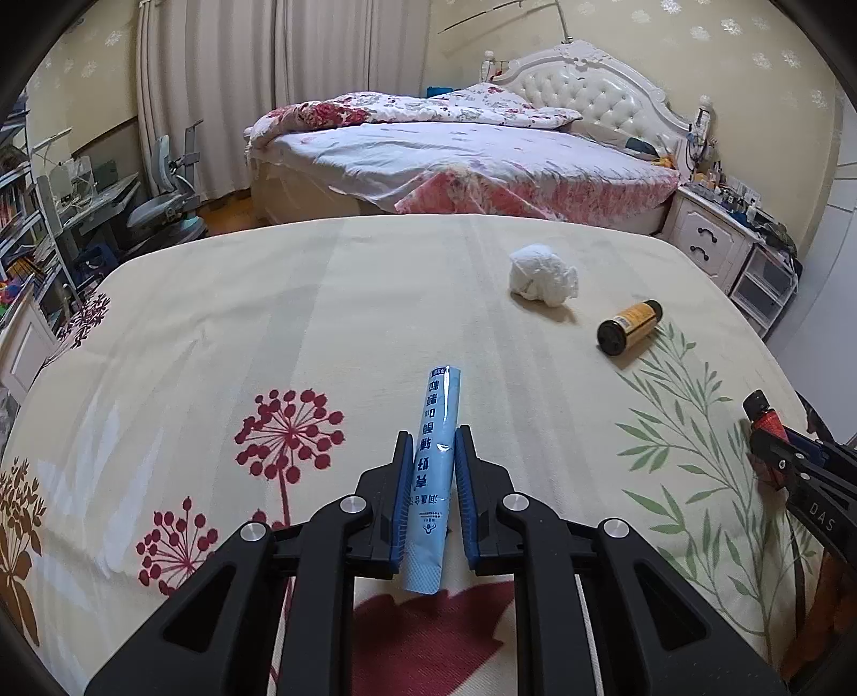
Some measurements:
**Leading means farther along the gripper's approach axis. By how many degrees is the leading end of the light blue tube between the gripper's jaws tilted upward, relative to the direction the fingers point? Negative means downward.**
33

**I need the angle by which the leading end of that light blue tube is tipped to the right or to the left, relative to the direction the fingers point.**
7° to the right

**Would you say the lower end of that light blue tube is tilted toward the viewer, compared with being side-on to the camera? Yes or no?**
Yes

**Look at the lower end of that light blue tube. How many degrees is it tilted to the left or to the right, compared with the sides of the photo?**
6° to the left

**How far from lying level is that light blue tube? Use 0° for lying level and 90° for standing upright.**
1°

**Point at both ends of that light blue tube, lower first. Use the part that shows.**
418,593 and 444,366

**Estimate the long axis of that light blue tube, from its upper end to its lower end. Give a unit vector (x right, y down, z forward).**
[-0.11, 0.72, -0.69]

